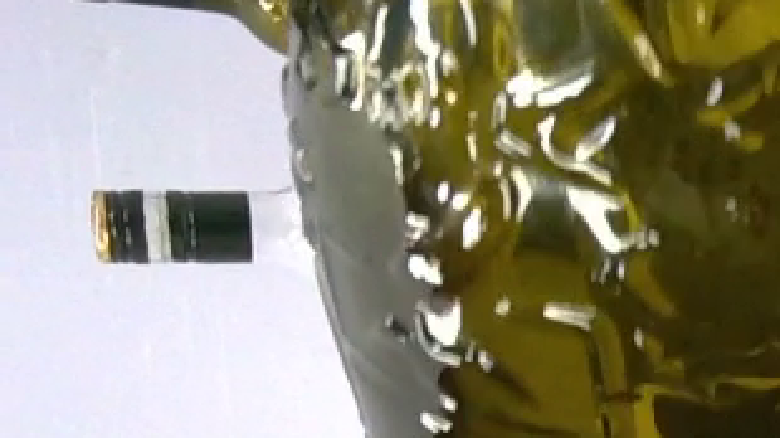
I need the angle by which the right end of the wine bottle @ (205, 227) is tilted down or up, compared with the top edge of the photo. 1° up.
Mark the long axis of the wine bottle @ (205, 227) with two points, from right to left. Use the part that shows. (308, 224) and (91, 230)
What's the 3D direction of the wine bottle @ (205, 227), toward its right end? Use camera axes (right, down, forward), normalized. x=0.98, y=-0.05, z=0.16
